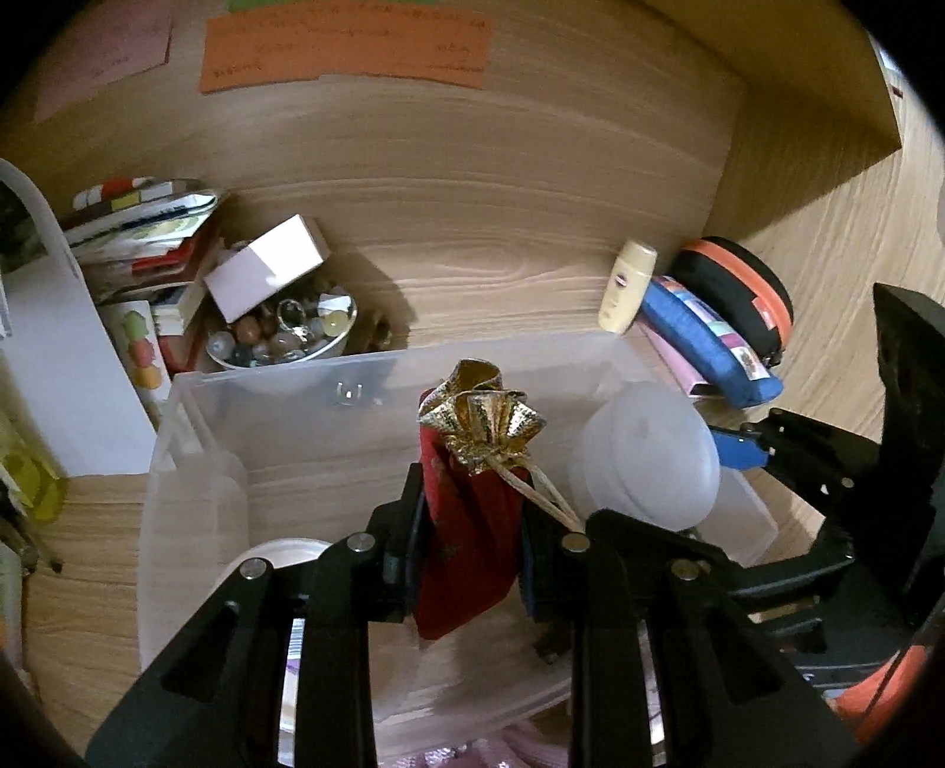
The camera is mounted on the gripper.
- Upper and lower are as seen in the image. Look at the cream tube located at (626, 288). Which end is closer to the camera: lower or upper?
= the upper end
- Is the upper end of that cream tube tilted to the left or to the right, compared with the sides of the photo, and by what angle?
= to the right by 21°
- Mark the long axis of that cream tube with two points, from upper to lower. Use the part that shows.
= (643, 243) and (609, 332)
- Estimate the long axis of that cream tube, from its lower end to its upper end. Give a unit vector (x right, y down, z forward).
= (0.14, -0.73, -0.67)
